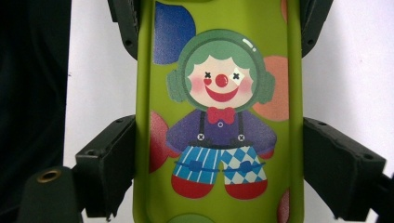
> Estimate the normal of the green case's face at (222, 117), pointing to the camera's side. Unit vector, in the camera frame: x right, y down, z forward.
(0.00, -0.07, -1.00)
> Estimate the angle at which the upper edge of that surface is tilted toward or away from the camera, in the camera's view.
2° away
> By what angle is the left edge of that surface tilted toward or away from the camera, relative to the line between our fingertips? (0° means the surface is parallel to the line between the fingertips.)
0°
